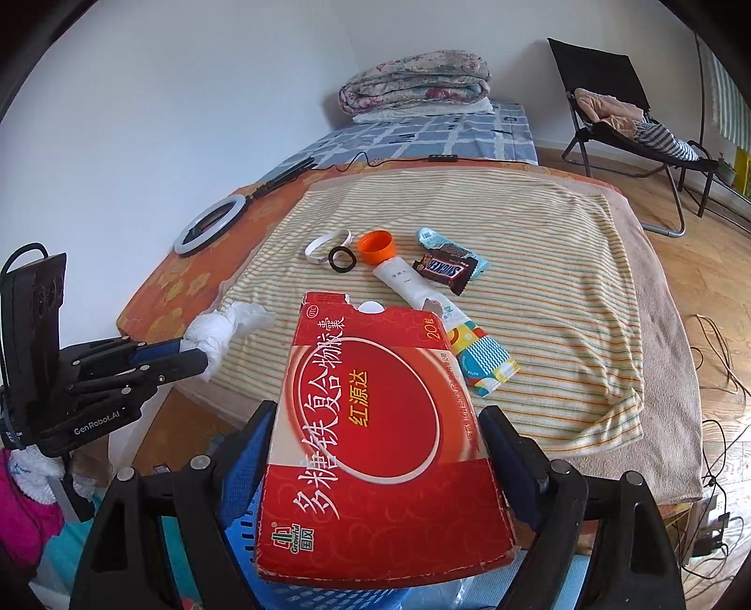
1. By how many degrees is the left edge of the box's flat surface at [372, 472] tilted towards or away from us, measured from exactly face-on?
6 degrees towards
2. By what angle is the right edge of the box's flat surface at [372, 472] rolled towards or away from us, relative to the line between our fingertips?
6 degrees away
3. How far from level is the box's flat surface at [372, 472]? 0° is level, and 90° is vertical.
24 degrees
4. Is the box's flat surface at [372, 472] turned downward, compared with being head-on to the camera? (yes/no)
no
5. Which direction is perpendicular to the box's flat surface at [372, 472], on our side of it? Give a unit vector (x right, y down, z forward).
[0.10, -0.82, -0.56]
